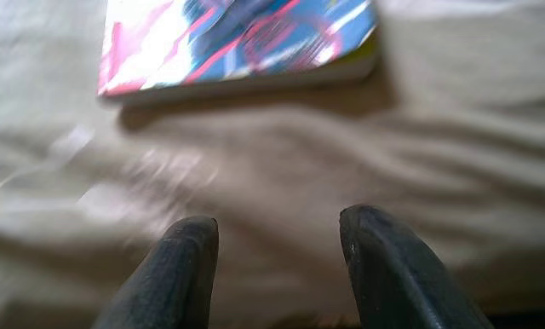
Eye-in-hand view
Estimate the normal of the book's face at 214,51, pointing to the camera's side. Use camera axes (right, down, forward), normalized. x=-0.16, y=-0.41, z=-0.90
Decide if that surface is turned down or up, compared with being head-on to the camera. Up
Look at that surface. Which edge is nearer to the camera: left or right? The right edge
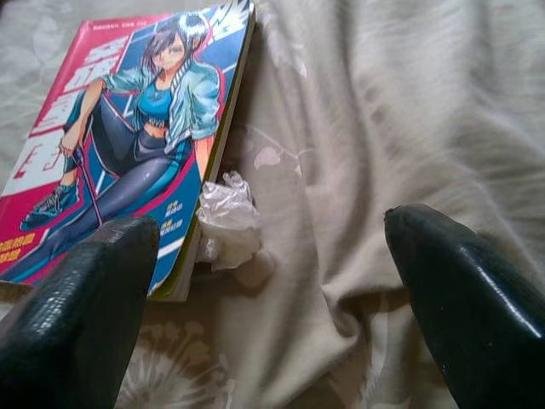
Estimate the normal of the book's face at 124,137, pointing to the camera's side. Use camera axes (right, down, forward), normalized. x=-0.25, y=-0.37, z=-0.90
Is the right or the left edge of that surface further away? The left edge
